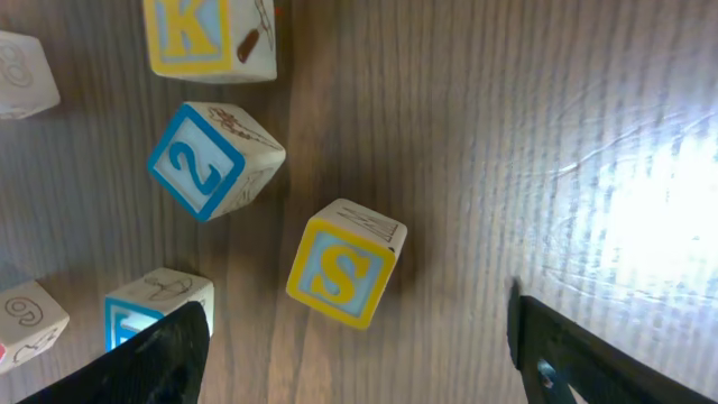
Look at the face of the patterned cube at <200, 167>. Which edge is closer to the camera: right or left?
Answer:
the right edge
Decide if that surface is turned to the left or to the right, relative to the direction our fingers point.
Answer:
to the left
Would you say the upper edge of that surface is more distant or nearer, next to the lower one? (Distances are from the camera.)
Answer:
nearer
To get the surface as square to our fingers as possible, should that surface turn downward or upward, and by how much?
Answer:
turn it downward by 13 degrees
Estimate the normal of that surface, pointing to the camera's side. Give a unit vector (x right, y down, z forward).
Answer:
x=-0.24, y=0.20, z=-0.95
